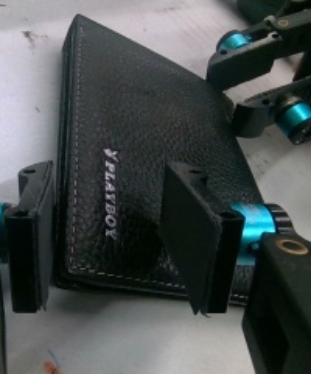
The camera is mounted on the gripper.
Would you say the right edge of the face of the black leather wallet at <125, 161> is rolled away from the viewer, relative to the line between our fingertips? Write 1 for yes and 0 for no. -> 1
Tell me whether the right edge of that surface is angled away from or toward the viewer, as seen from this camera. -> Away from the viewer.
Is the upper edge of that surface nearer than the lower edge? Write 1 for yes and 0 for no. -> 0
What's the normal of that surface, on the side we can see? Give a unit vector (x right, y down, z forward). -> [0.59, -0.47, -0.66]
